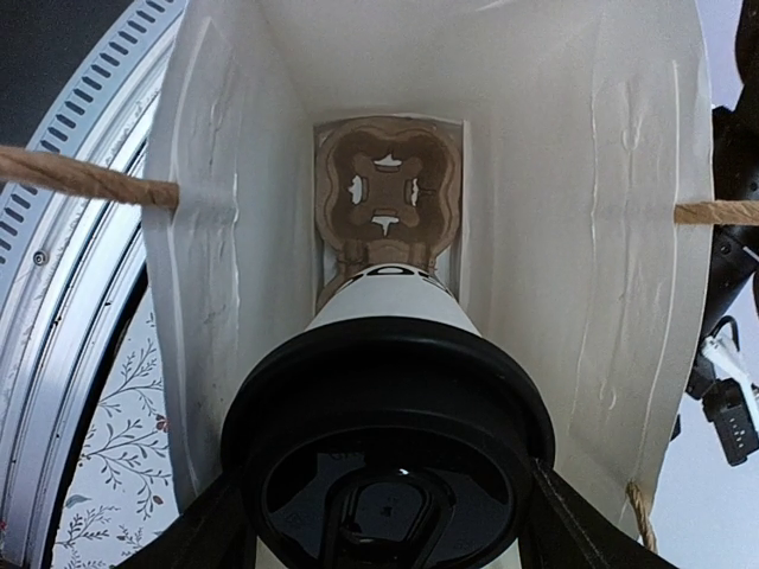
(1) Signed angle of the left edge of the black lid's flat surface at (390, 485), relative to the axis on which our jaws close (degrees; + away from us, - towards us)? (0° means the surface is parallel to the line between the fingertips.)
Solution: 1
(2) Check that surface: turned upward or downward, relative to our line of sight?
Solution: Down.
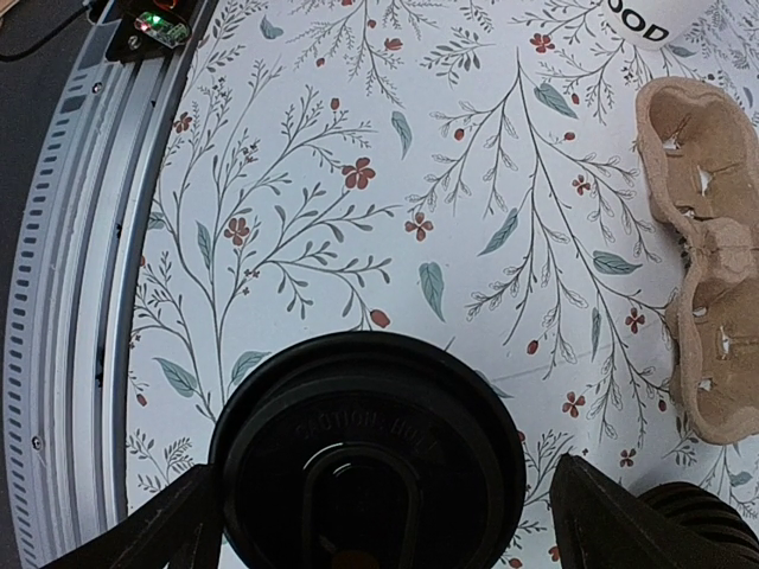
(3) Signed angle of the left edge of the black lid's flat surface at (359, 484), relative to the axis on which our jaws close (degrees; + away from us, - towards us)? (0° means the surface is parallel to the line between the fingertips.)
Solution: 4
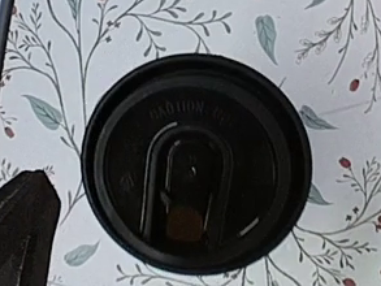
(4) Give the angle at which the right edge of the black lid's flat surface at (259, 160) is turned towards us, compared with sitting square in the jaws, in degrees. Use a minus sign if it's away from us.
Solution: 4
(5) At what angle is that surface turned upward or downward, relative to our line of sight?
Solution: 11 degrees down.
